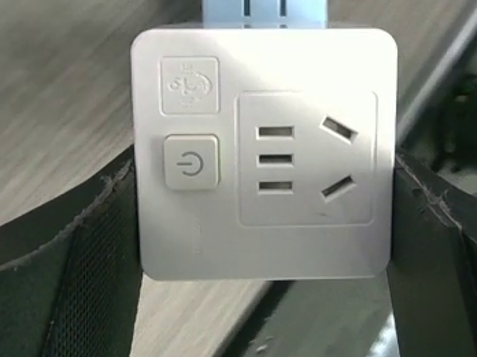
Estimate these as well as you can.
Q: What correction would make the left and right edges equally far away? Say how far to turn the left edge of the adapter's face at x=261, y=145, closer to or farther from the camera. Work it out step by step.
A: Normal (right, down, forward): [-0.05, 0.24, -0.97]
Result: 0°
